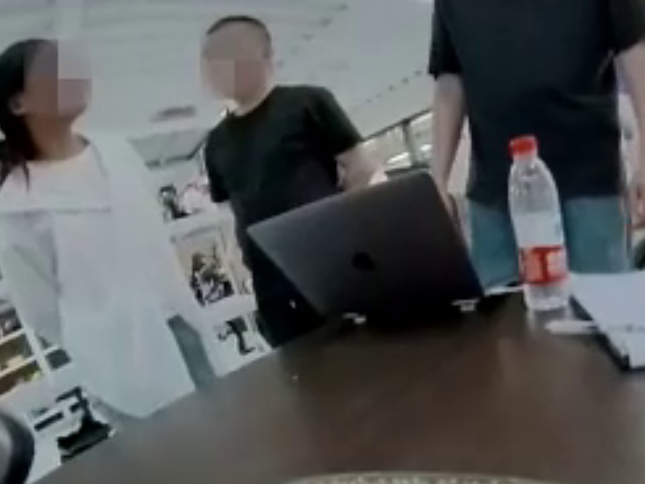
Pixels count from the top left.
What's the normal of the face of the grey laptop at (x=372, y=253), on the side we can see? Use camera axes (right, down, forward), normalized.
(-0.35, 0.69, -0.63)
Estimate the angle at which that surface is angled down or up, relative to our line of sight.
Down by 47°.
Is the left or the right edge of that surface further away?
The left edge.
